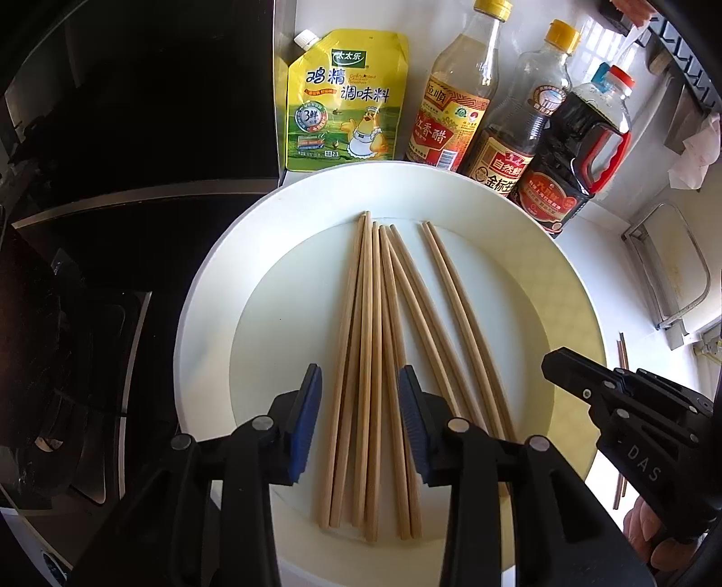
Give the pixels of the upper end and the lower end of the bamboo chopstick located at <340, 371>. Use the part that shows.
<360, 212> and <323, 528>
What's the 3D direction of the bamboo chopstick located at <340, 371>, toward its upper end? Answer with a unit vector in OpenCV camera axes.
(0.09, -0.87, 0.48)
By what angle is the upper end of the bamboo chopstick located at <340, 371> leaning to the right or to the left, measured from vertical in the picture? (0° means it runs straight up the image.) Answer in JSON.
{"direction": "right", "degrees": 7}
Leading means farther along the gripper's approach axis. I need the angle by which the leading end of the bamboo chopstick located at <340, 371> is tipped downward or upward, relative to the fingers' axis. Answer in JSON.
{"direction": "up", "degrees": 48}
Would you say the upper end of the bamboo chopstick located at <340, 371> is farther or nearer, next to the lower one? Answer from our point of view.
farther
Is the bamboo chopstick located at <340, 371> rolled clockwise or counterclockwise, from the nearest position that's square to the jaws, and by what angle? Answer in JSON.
{"direction": "CW", "degrees": 7}
